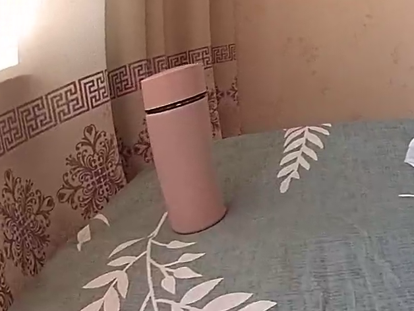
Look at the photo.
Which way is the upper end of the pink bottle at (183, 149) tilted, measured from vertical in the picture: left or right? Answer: Left.
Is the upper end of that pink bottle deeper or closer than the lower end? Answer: Closer.
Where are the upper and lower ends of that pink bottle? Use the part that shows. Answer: (172, 68) and (201, 230)
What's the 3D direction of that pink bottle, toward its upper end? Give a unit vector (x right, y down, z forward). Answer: (-0.22, -0.94, -0.25)
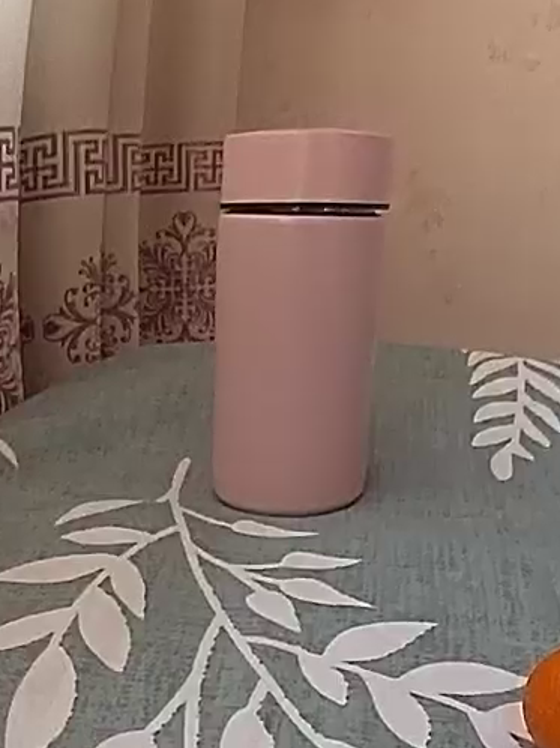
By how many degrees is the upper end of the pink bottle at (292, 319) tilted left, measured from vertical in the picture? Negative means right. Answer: -3
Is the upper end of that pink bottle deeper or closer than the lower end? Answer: Closer.
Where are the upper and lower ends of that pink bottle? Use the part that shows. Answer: (304, 128) and (286, 514)
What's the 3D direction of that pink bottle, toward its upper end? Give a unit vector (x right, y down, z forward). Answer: (0.01, -0.97, -0.23)
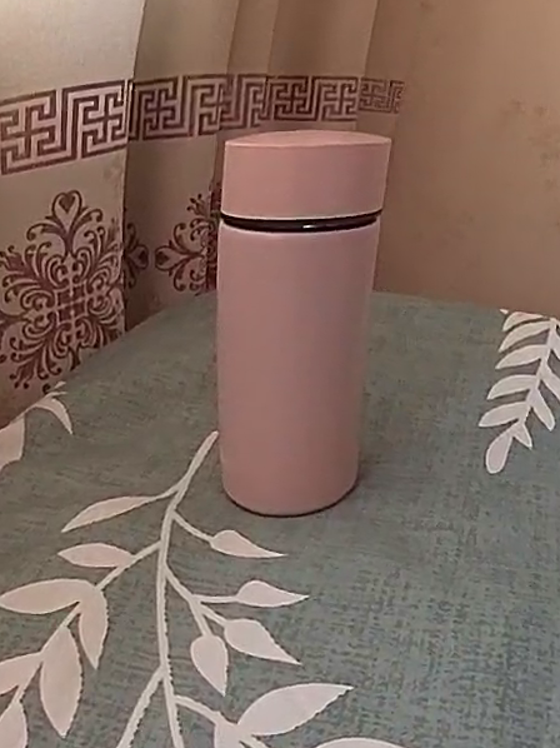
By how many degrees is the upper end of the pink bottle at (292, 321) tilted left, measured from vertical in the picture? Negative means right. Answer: -1
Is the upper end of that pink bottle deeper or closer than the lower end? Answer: Closer.
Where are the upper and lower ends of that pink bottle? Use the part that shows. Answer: (303, 130) and (295, 514)
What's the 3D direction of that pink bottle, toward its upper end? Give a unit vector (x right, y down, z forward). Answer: (-0.04, -0.92, -0.40)
